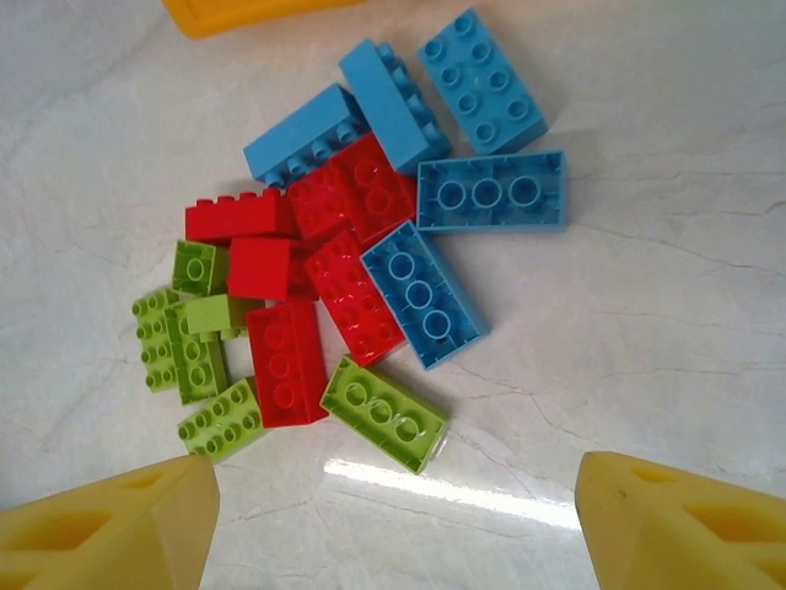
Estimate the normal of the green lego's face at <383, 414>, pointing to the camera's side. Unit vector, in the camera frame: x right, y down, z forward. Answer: (-0.42, -0.02, -0.91)
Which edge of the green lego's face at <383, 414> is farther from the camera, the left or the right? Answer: Left
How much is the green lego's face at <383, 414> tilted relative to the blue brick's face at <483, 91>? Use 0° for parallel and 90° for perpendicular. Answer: 0 deg
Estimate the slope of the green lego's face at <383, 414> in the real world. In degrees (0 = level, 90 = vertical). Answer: 1 deg
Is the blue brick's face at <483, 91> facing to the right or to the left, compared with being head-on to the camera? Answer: Left
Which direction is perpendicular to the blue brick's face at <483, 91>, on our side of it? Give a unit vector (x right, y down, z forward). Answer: (-0.41, -0.01, -0.91)
